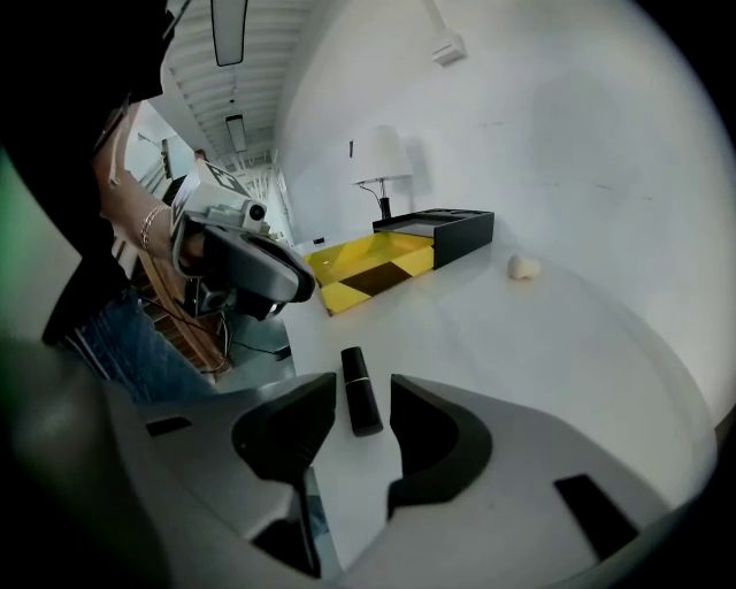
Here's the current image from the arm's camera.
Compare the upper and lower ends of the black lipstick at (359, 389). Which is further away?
upper
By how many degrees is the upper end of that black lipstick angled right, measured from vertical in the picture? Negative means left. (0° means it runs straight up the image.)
-12
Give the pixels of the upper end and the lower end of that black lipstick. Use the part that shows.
(350, 347) and (369, 434)
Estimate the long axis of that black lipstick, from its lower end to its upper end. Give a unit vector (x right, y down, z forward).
(-0.22, -0.51, 0.83)
